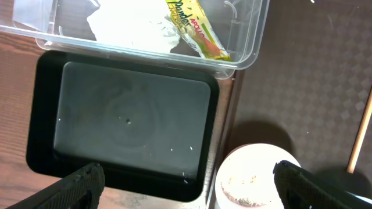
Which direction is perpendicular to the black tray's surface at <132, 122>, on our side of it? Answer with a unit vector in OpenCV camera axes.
x=-0.08, y=0.04, z=-1.00

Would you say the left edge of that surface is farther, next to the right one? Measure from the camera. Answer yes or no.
yes

